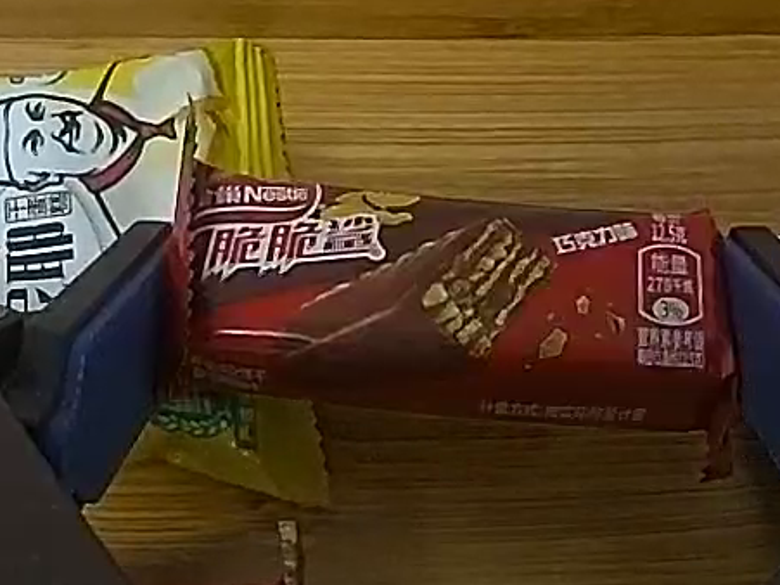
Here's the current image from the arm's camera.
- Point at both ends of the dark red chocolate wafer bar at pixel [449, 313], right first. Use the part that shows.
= [735, 338] and [164, 276]
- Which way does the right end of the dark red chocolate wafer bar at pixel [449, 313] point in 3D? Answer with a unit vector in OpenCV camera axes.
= (0.99, 0.11, -0.08)
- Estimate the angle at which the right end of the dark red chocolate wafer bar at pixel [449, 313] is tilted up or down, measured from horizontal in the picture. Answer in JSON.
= {"direction": "down", "degrees": 6}
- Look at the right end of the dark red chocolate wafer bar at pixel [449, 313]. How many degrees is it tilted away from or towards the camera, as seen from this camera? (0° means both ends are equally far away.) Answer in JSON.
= {"direction": "towards", "degrees": 2}
